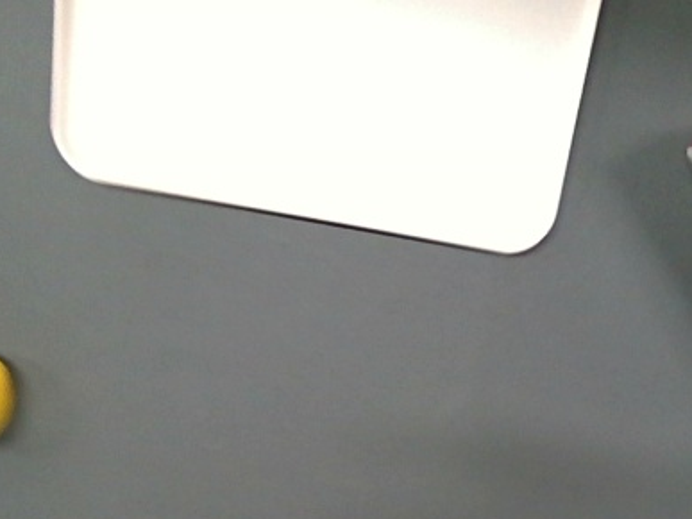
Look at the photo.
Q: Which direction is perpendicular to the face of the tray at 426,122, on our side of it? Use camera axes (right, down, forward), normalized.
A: (-0.16, -0.02, -0.99)
